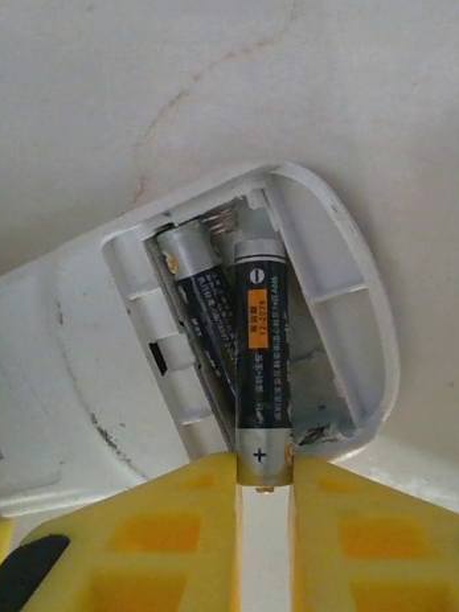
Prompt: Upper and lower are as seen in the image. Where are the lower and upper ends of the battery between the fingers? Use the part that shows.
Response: x=267, y=487 and x=260, y=239

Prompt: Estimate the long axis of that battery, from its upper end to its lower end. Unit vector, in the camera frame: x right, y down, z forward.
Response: (0.02, 1.00, -0.09)

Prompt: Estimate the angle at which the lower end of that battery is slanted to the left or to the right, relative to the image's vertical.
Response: To the right by 2 degrees.

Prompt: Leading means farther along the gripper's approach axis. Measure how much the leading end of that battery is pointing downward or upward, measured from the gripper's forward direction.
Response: Upward by 57 degrees.

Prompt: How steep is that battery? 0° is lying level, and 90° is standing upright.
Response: 18 degrees.

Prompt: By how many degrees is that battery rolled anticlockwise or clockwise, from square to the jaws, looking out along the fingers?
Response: Anticlockwise by 2 degrees.

